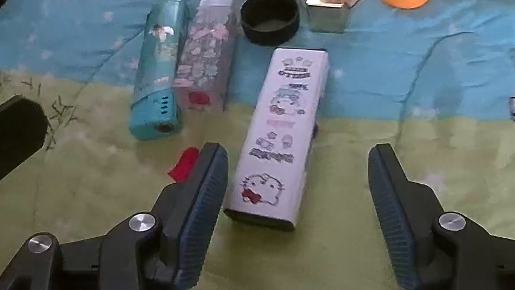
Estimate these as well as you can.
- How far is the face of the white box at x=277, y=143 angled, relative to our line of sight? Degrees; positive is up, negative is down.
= 28
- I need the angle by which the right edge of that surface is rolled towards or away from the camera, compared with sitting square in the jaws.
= 7° towards.
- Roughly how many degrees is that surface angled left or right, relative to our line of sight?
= 11° left.
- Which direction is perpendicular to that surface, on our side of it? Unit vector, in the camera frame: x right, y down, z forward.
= (-0.22, -0.46, -0.86)
